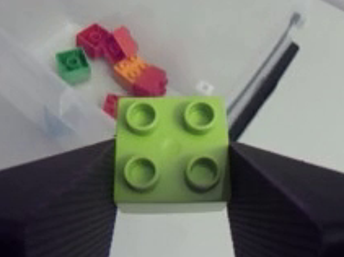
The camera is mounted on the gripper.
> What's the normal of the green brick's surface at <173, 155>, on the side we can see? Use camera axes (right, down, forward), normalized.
(-0.01, -0.20, -0.98)
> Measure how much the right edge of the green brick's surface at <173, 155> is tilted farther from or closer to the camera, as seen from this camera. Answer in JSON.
{"direction": "none", "degrees": 0}
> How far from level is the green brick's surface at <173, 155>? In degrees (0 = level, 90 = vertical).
20 degrees
